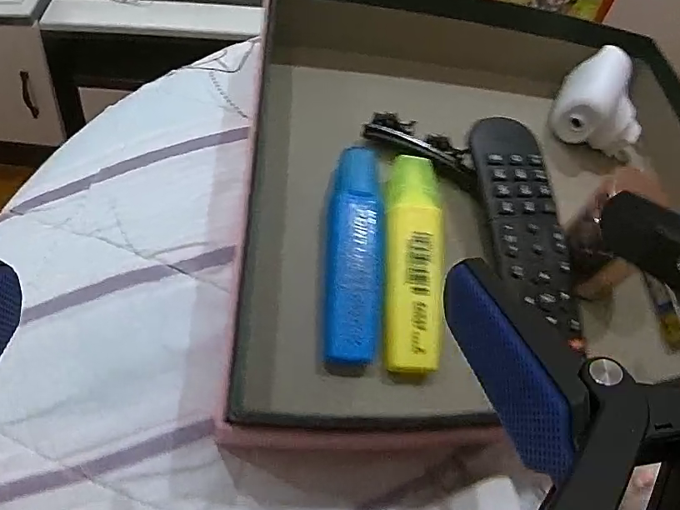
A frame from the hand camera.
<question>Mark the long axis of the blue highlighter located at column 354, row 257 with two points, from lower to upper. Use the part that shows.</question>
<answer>column 348, row 366 and column 356, row 147</answer>
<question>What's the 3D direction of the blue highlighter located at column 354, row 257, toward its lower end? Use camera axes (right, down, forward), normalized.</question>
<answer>[-0.04, 0.92, -0.39]</answer>
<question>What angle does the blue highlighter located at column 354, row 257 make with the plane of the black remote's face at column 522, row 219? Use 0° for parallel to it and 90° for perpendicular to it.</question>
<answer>2 degrees</answer>
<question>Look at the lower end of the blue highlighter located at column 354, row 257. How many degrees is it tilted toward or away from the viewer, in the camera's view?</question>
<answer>Toward by 24 degrees</answer>
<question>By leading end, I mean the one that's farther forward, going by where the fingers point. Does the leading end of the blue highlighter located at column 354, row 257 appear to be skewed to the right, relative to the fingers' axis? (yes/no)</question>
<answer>Yes</answer>
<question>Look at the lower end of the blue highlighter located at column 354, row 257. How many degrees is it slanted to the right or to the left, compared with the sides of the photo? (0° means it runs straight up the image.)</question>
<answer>Left by 2 degrees</answer>
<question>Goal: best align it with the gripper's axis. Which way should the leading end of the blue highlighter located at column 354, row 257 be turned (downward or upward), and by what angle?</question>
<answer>Turn it down by 37 degrees</answer>
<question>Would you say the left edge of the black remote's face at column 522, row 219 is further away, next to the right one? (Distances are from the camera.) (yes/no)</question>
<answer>No</answer>
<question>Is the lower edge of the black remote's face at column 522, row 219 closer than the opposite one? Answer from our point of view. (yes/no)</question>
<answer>Yes</answer>
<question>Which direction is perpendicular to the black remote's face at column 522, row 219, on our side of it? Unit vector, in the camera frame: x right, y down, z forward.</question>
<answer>[0.24, -0.35, -0.91]</answer>
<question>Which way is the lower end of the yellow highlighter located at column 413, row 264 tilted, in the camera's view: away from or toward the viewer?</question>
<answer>Toward</answer>
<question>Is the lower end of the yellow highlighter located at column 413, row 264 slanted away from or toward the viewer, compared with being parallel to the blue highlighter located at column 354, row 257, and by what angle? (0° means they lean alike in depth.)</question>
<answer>0 degrees</answer>
